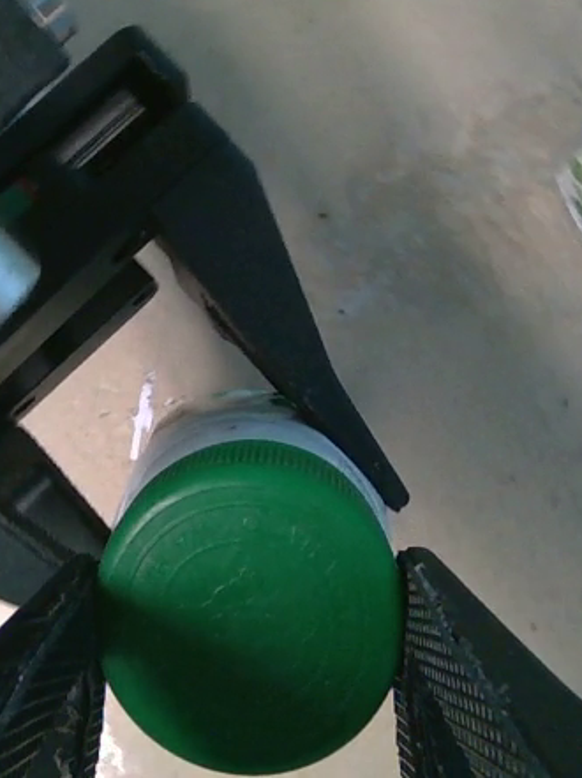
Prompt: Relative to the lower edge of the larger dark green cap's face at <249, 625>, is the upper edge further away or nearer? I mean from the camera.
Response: nearer

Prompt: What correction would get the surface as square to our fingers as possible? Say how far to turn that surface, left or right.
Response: turn it 3° right

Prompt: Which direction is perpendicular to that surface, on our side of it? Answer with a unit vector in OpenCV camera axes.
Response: x=0.01, y=0.10, z=-0.99

